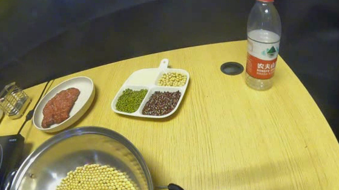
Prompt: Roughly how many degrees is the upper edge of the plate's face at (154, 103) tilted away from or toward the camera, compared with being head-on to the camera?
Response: Away by 43°.

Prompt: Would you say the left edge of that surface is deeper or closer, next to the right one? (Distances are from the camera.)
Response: Deeper.

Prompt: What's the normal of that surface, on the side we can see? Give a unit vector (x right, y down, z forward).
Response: (-0.24, -0.69, -0.68)

